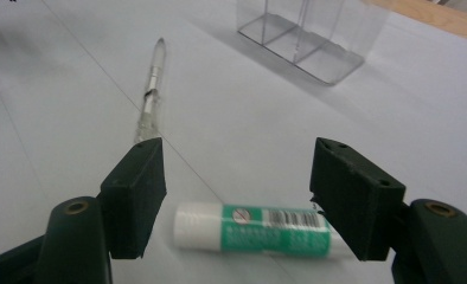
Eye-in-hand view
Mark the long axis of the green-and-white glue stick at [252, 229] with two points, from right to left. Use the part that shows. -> [339, 234] and [172, 225]
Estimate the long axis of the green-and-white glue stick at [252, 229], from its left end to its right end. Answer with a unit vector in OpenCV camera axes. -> x=1.00, y=0.02, z=-0.02
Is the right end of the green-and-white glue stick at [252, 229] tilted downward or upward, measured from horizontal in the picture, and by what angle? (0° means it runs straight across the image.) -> downward by 3°
